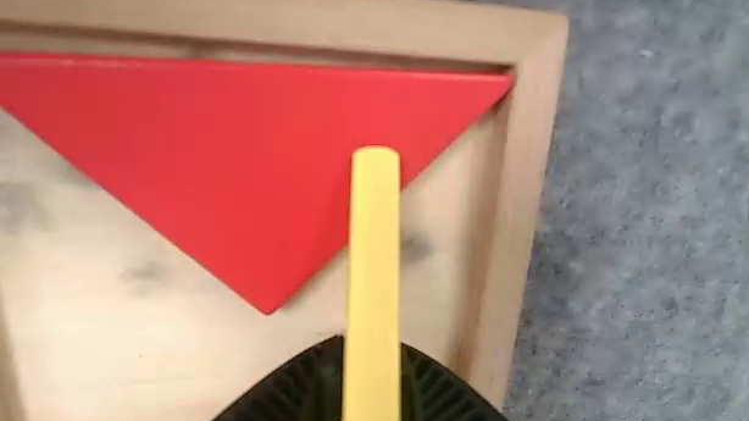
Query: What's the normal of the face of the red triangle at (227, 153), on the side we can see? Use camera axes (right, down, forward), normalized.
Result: x=0.22, y=0.27, z=-0.94
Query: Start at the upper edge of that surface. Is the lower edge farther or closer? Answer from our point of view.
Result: Farther.
